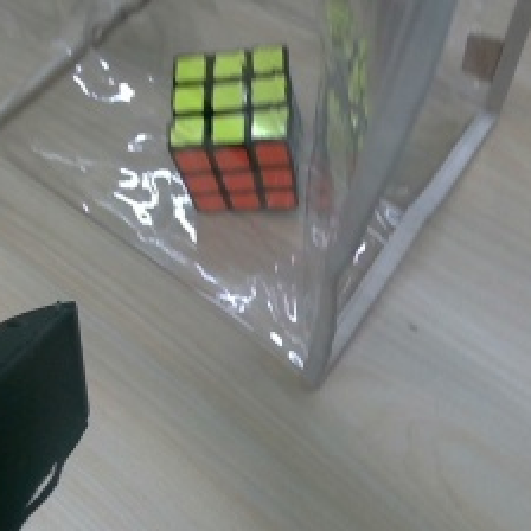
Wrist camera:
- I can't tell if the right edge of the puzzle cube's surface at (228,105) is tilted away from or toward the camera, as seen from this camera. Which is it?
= Toward.
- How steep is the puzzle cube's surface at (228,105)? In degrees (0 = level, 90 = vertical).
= 3°.
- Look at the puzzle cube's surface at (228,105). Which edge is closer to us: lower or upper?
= Lower.
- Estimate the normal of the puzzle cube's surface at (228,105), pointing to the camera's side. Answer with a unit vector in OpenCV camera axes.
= (-0.08, -0.45, -0.89)
